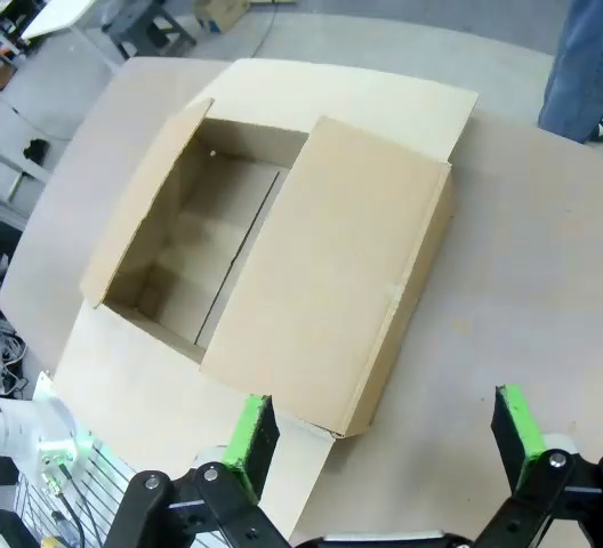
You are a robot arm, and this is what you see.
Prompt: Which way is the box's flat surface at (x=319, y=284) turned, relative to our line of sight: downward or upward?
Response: Up

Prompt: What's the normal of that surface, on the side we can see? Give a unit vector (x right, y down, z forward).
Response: [-0.08, -0.18, -0.98]

